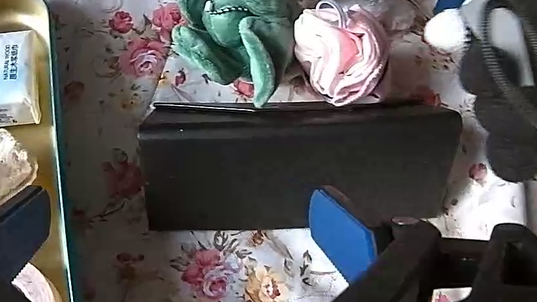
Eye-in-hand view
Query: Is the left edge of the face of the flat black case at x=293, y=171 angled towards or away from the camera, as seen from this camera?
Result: Towards the camera
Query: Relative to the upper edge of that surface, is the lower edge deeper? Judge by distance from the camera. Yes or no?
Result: Yes
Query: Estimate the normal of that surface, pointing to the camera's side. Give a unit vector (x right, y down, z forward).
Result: [0.13, 0.51, -0.85]
